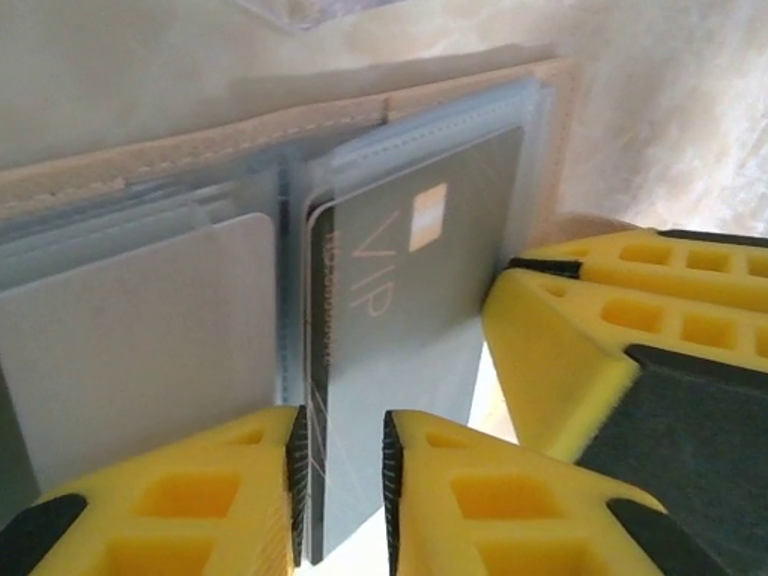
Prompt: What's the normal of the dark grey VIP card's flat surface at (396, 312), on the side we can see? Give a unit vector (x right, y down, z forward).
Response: [0.76, 0.39, -0.52]

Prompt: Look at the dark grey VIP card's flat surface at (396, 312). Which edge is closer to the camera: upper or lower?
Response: Upper

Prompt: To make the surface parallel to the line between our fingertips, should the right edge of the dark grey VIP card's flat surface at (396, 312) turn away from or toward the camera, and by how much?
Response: Turn it toward the camera by 46°

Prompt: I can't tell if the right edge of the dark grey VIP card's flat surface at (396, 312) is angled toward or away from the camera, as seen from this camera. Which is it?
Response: Away

